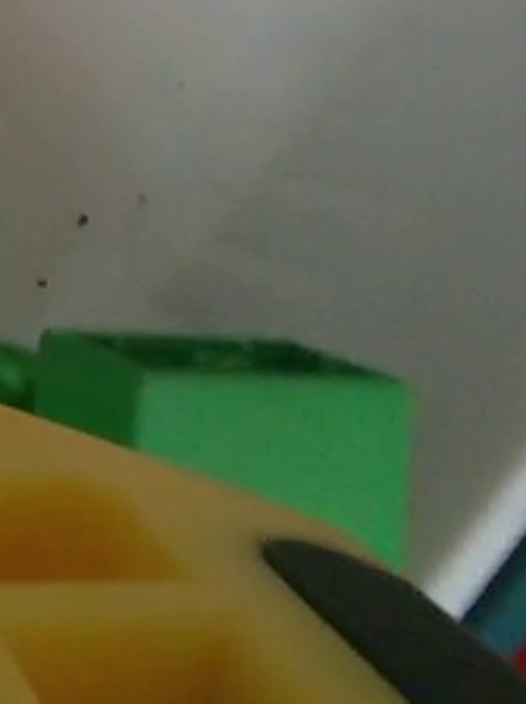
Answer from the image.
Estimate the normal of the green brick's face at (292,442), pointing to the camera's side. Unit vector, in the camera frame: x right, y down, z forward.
(0.67, 0.20, -0.72)
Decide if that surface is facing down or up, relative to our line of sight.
Down.
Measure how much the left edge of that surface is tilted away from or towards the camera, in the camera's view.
44 degrees towards the camera.
